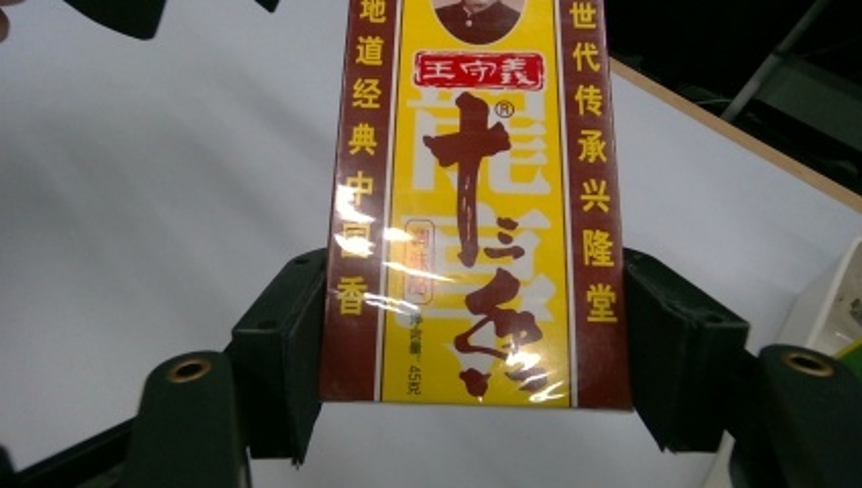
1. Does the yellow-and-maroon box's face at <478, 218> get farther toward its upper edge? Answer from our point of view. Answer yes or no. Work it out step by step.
Normal (right, down, forward): x=-0.01, y=-0.26, z=-0.97
Result: Yes.
